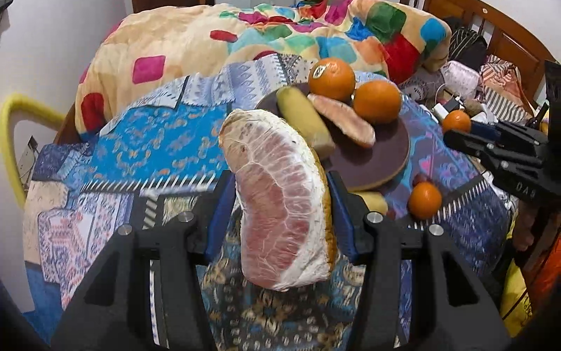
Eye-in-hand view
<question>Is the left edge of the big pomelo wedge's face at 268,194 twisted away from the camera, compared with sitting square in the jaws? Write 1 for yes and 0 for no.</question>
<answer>1</answer>
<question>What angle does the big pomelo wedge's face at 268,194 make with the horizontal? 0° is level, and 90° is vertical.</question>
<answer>38°</answer>
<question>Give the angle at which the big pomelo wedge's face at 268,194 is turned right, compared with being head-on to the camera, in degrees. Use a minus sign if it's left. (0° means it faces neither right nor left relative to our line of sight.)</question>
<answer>-29</answer>
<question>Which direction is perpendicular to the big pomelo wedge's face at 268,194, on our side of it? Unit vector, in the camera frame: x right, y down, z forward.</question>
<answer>(-0.44, -0.14, -0.89)</answer>
